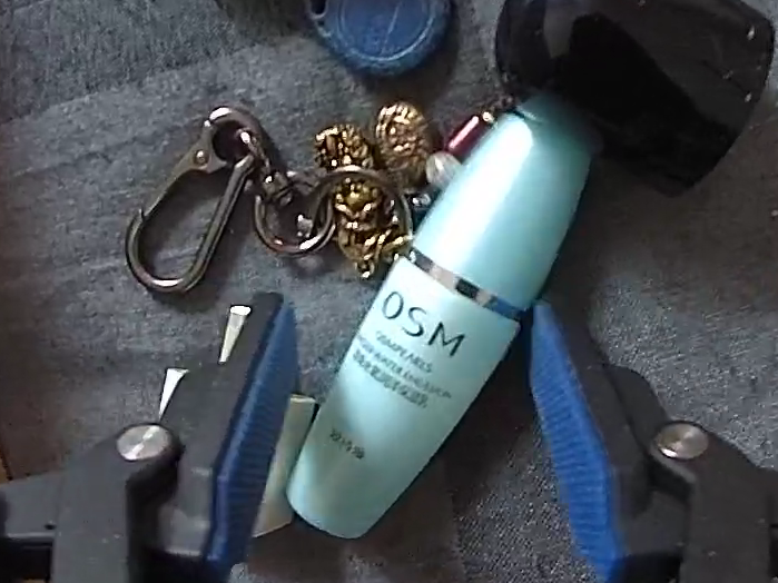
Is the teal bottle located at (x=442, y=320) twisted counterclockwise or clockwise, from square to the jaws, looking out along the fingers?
clockwise
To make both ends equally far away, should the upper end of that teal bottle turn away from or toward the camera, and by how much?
turn it away from the camera by 7°
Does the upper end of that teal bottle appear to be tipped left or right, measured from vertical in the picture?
right
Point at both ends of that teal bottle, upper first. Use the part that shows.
(x=558, y=103) and (x=317, y=530)
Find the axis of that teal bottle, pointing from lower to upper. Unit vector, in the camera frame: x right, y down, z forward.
(0.48, -0.87, -0.11)
